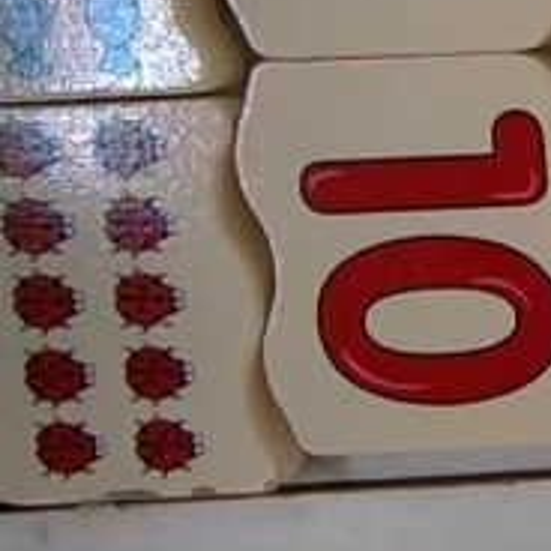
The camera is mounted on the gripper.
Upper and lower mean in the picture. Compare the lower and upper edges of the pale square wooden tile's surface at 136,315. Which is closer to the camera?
upper

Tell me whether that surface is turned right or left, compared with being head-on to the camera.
left

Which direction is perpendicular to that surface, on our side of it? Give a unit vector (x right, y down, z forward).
x=-0.46, y=0.26, z=-0.85

